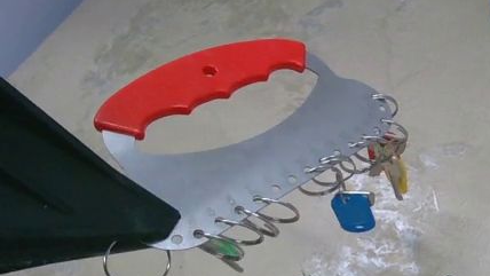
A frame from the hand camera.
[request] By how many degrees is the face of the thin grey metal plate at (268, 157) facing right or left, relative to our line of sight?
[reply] Right by 6 degrees.
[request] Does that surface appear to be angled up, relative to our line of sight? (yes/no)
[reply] Yes.
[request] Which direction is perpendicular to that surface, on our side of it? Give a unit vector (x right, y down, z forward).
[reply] (0.05, -0.65, -0.76)
